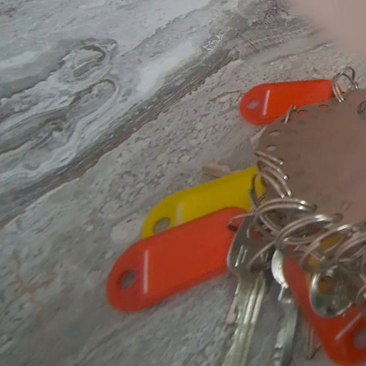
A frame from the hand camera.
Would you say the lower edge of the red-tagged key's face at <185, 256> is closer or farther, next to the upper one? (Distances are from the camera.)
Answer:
Closer
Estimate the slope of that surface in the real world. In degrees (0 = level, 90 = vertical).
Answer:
7°
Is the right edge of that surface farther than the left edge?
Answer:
No
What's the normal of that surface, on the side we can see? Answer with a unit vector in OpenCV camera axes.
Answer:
x=-0.31, y=-0.36, z=-0.88
